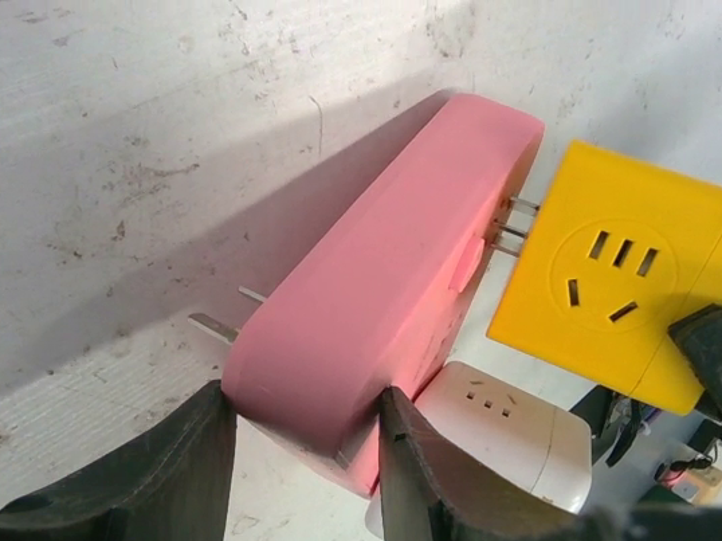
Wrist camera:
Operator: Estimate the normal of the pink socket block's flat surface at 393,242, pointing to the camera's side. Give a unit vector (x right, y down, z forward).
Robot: x=0.16, y=-0.60, z=-0.78
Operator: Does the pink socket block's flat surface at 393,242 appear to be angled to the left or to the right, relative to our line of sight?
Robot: Right
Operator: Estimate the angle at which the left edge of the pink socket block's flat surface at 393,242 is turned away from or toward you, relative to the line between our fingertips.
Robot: 6 degrees toward
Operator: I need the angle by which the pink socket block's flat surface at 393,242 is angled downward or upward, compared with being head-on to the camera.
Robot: 41 degrees up
